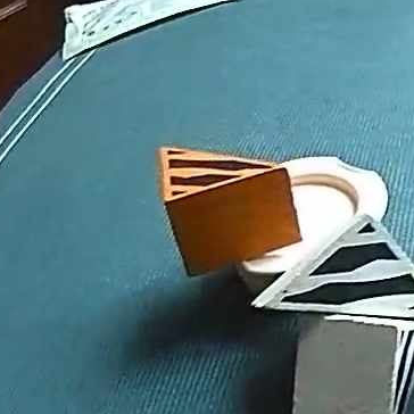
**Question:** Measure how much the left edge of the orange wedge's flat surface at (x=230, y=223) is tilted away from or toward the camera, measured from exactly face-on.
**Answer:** toward the camera by 6 degrees

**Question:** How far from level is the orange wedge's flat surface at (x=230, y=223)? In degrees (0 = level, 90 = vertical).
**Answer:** 85 degrees

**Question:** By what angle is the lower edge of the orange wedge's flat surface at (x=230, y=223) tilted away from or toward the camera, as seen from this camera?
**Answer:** away from the camera by 29 degrees

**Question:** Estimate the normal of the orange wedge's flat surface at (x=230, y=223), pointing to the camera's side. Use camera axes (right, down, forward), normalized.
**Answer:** x=0.06, y=0.46, z=-0.89

